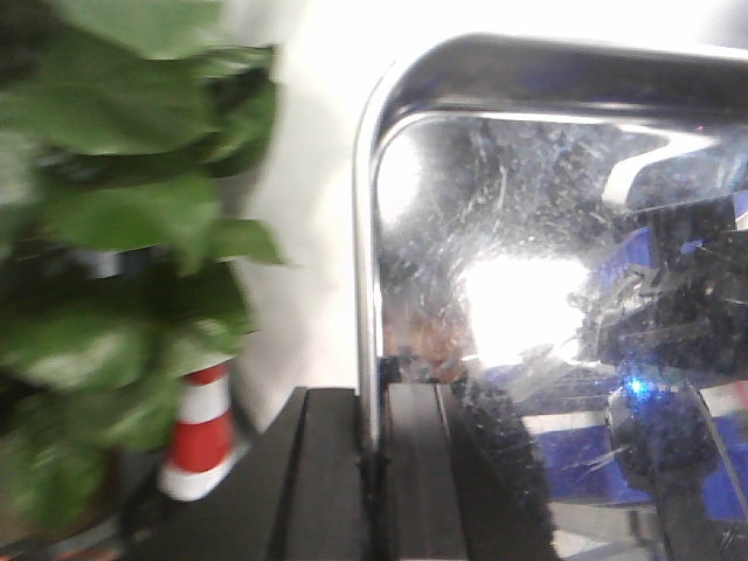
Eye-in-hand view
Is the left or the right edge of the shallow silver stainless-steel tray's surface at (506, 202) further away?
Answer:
Right.
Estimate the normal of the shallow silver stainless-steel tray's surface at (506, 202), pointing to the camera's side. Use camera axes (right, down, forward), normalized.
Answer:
x=0.23, y=-0.04, z=-0.97
